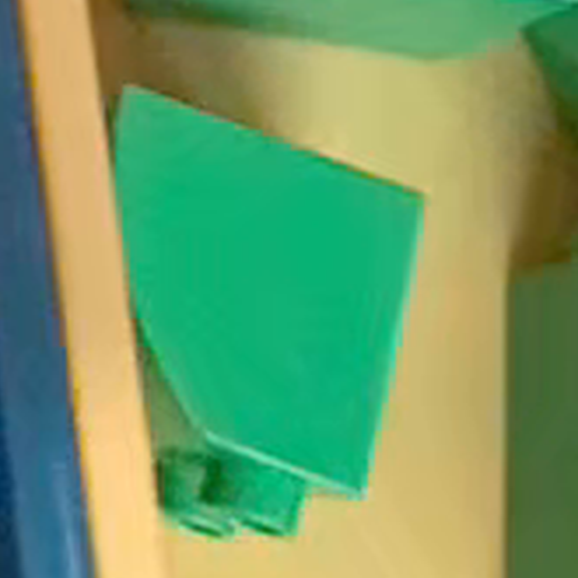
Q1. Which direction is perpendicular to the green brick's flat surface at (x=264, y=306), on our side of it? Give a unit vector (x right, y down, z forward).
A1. x=0.37, y=-0.09, z=-0.92

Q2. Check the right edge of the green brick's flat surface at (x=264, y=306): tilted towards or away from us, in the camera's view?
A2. away

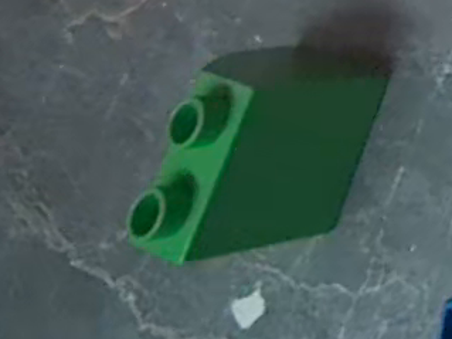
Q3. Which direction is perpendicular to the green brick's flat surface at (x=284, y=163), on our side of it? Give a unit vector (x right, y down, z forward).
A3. x=0.55, y=0.29, z=-0.78

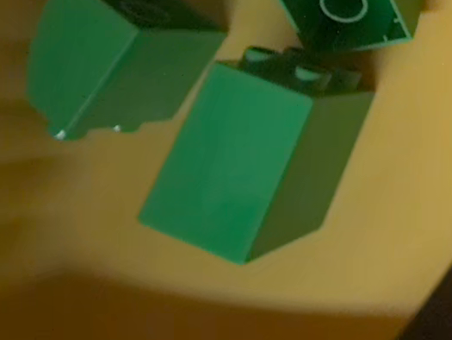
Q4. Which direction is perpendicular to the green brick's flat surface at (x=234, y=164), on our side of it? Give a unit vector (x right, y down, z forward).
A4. x=-0.60, y=0.08, z=-0.79

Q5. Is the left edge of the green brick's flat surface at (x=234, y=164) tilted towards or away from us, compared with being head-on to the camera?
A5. away

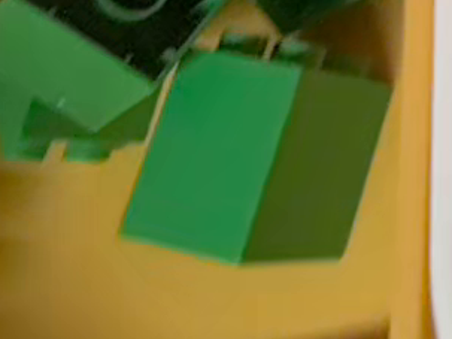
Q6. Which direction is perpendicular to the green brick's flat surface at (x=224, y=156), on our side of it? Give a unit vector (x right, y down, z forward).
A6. x=-0.65, y=-0.11, z=-0.75

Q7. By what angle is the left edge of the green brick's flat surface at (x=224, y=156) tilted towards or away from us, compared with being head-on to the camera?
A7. away by 41°

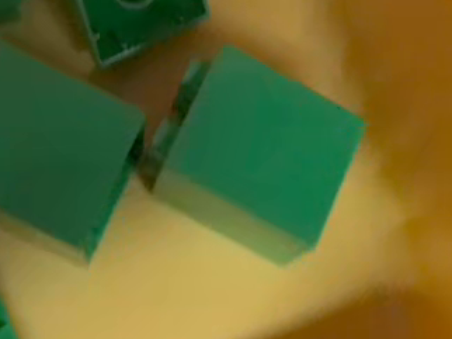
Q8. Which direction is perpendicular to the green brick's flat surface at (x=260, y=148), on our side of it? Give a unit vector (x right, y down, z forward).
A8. x=0.15, y=-0.21, z=-0.97

